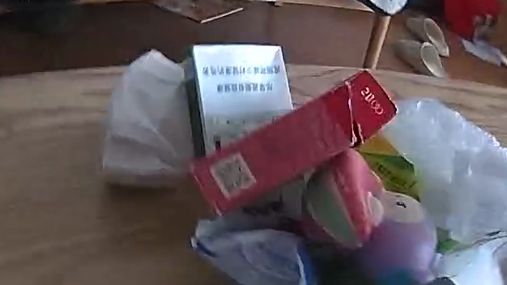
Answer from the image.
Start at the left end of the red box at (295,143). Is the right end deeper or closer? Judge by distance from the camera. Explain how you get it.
Ends: right (388,92); left (203,195)
Axis, left to right (right, down, forward): [0.86, -0.49, 0.15]
Result: Deeper
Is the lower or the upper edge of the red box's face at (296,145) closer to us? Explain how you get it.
Normal (right, down, forward): [0.04, -0.23, -0.97]
Result: Lower
